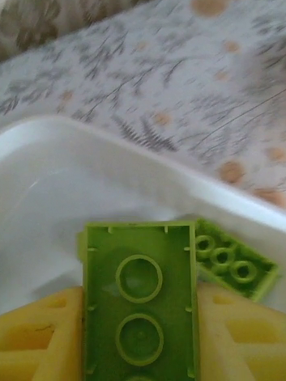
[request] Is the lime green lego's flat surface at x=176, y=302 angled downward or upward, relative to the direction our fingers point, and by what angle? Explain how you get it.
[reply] Normal (right, down, forward): x=-0.07, y=-0.28, z=-0.96
Fingers: x=-0.02, y=-0.45, z=0.90
Result: 43 deg up
